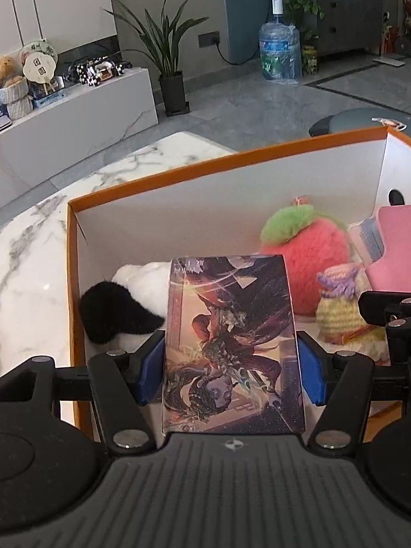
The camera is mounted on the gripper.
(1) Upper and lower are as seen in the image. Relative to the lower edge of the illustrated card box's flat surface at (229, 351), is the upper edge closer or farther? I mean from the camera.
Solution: Farther.
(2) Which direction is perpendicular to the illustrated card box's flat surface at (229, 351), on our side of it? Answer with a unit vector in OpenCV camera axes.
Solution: [-0.05, -0.58, -0.81]
